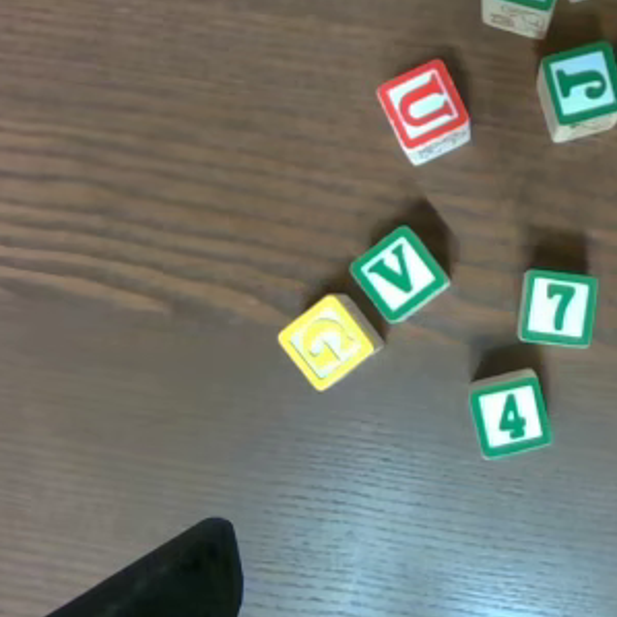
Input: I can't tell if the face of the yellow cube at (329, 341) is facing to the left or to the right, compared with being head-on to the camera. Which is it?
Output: To the left.
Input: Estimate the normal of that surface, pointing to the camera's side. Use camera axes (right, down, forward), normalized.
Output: x=-0.24, y=0.03, z=-0.97
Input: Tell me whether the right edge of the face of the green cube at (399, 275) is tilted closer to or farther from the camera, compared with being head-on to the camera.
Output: Closer to the camera.
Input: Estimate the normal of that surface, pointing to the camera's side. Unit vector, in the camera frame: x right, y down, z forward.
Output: x=-0.27, y=0.02, z=-0.96
